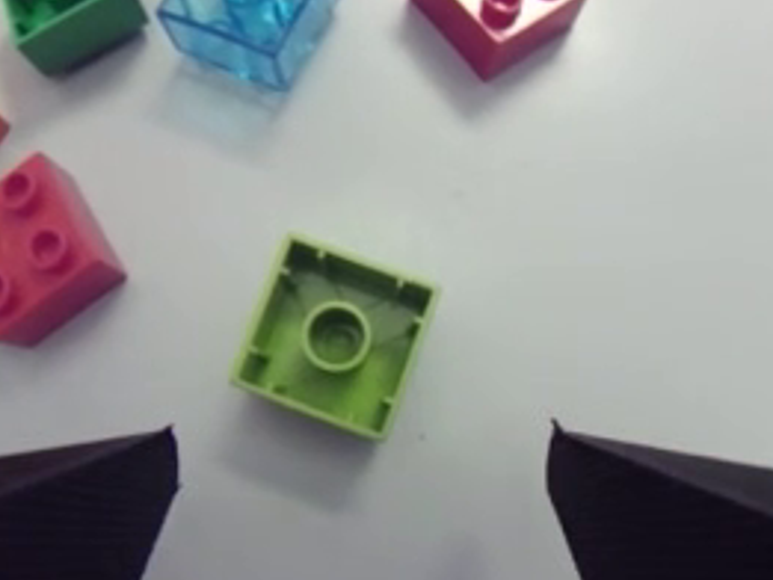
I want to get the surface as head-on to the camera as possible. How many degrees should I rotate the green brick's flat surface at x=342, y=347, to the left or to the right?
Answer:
Turn it right by 5 degrees.
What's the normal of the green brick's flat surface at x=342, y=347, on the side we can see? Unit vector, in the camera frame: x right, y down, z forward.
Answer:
x=-0.03, y=-0.20, z=-0.98
